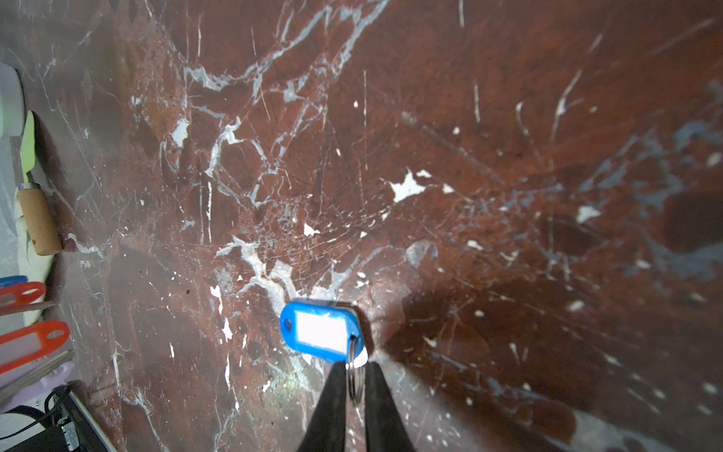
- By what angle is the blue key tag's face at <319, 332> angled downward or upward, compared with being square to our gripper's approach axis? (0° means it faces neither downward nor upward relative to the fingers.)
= 21° upward
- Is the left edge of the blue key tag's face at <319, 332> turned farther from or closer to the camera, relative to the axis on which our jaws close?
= farther from the camera
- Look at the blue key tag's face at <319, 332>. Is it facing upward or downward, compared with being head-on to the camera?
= downward
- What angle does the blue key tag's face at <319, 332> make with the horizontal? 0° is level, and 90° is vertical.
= 2°
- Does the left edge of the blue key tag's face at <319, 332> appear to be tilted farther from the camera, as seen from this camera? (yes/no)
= yes
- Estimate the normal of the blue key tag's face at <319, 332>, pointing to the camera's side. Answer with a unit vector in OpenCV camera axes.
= (-0.48, 0.07, -0.87)
